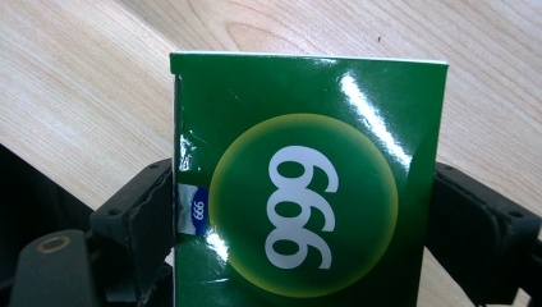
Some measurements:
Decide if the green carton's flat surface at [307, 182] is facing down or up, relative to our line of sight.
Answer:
down
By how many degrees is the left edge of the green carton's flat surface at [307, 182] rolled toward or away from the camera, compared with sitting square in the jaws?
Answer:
away from the camera by 3°
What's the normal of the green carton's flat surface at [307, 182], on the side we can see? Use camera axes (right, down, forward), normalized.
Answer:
x=-0.04, y=0.13, z=-0.99
